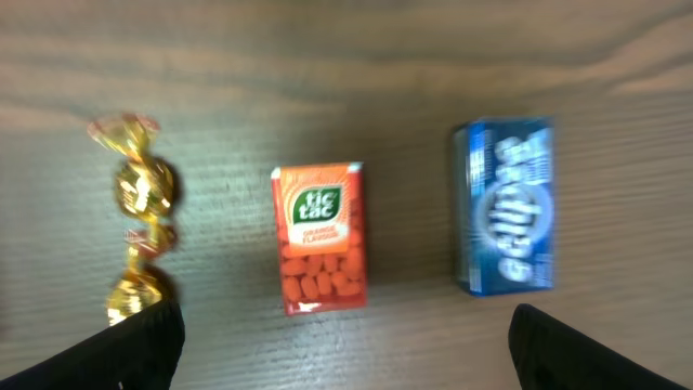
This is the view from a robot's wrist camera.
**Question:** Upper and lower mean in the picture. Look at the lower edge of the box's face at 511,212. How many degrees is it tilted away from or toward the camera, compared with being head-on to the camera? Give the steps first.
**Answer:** Normal (right, down, forward): (0.09, 0.02, -1.00)
Result: Away from the camera by 4°.

